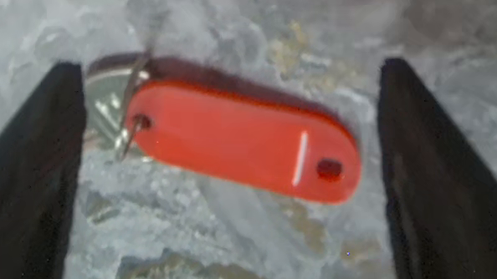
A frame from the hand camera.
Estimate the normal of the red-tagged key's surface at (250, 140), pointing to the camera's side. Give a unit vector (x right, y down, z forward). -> (-0.17, 0.72, -0.67)
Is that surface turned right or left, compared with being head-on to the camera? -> Left.
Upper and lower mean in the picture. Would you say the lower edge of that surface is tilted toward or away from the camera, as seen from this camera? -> Away.
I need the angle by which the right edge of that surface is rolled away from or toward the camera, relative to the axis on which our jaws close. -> Toward by 12°.
